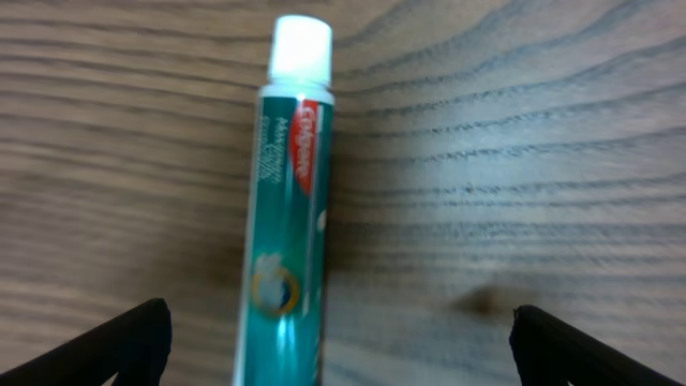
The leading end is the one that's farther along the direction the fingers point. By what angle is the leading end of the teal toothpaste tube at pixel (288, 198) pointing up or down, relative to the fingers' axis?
Up by 70°

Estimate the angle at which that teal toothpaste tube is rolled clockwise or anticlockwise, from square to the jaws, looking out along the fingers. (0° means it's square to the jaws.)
Clockwise by 5°

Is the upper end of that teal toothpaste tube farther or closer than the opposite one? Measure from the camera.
Closer

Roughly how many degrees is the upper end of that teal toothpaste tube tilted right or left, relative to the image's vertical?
Right by 4°

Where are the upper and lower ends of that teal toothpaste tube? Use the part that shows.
(302, 16) and (275, 385)

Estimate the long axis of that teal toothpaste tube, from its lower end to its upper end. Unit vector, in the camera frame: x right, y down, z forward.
[0.09, -0.99, -0.10]

